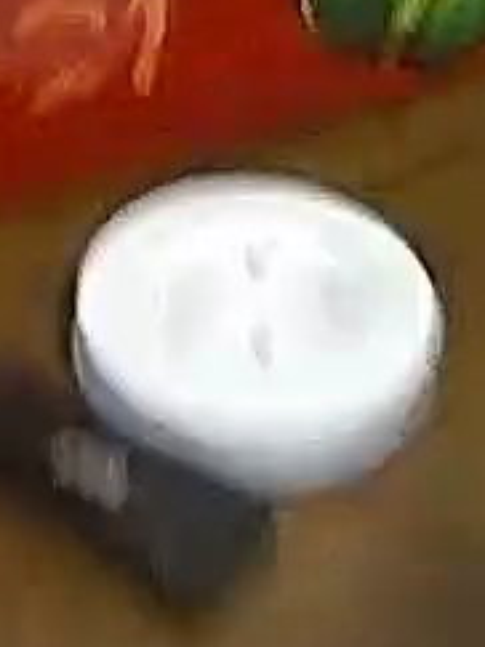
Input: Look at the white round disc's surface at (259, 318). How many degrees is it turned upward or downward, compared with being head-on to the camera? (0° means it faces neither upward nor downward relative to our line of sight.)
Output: 43 degrees up
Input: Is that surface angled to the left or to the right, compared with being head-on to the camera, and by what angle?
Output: 6 degrees right
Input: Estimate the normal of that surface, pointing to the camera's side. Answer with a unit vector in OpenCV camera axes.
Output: x=0.08, y=-0.67, z=-0.74
